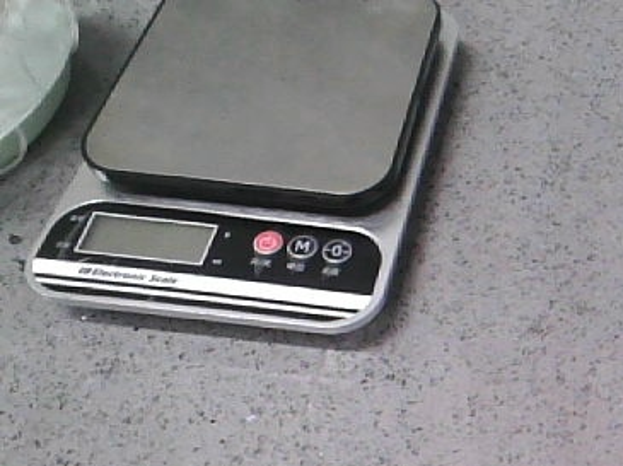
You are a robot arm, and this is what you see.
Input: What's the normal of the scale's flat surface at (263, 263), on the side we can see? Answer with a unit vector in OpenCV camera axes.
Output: x=-0.23, y=-0.57, z=-0.79
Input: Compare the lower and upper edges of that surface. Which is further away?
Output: upper
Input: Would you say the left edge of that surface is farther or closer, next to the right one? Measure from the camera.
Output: farther
